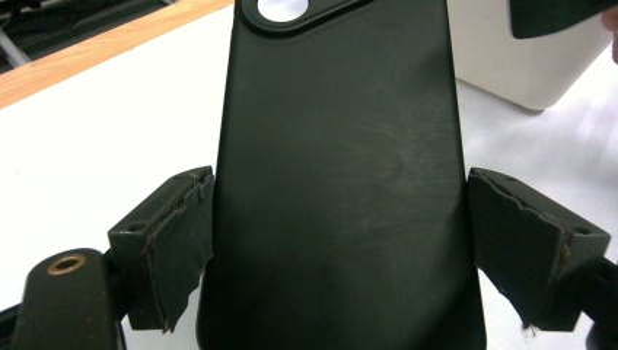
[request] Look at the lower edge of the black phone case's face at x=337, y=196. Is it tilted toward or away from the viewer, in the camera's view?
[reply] toward
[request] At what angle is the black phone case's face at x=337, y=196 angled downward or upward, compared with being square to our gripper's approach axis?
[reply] 33° up
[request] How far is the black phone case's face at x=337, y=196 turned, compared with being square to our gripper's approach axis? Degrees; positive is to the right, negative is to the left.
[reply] -4
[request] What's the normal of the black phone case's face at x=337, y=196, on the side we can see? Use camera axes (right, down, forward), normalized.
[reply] (-0.06, -0.25, -0.97)
